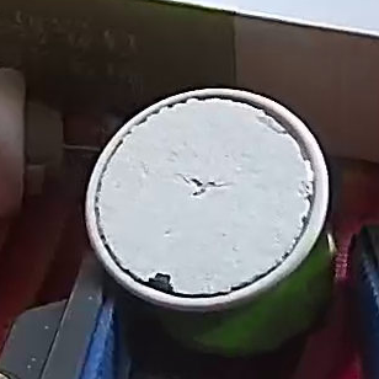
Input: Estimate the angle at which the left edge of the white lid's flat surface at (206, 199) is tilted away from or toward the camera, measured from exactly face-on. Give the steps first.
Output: Normal (right, down, forward): [-0.11, -0.44, -0.89]
Result: 6° away from the camera
